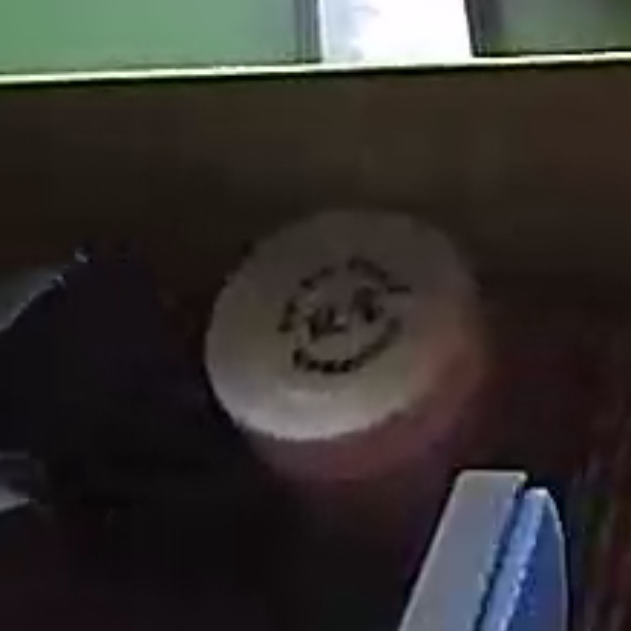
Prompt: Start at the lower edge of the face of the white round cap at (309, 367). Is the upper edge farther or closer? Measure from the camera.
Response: Farther

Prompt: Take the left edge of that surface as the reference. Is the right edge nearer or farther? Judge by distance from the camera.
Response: Nearer

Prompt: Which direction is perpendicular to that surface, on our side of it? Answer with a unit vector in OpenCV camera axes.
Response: (-0.27, -0.57, -0.77)

